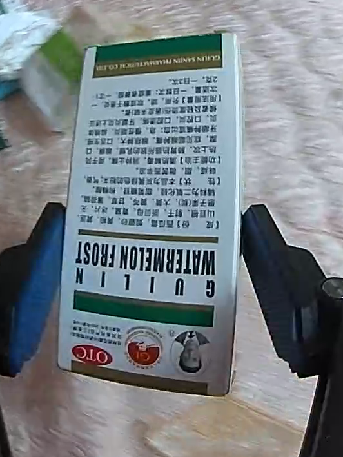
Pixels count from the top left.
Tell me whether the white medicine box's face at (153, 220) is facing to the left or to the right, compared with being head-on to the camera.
Left
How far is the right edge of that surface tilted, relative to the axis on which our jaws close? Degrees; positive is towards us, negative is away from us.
17
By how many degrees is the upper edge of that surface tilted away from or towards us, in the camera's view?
Away by 4°
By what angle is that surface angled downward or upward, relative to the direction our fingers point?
Up by 35°
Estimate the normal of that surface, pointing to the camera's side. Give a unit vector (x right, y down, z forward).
(-0.23, -0.04, -0.97)
